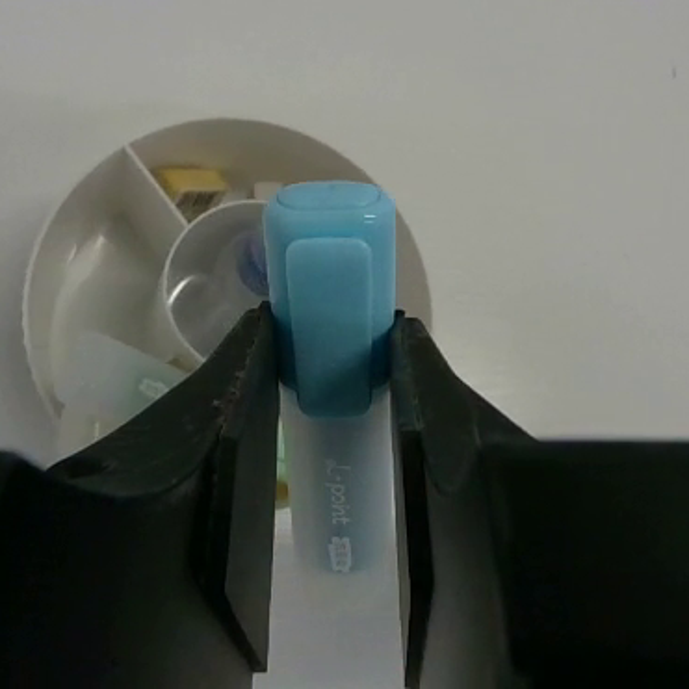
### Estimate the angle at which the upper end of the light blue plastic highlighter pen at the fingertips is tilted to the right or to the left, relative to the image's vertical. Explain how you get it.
Ends: upper (330, 182); lower (346, 577)
Result: left by 2°

